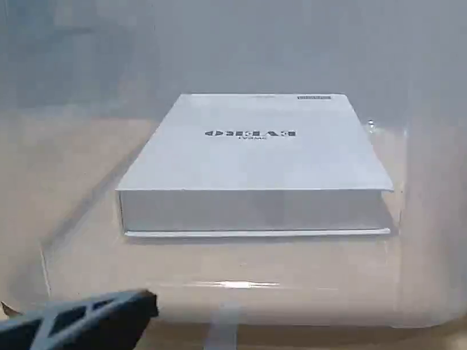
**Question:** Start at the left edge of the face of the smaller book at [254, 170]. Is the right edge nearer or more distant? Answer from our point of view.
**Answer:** Nearer.

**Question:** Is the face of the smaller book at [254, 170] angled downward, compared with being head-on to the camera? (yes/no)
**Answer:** Yes.

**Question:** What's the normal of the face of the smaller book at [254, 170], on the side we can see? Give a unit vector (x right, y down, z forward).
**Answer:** (-0.17, 0.42, -0.89)

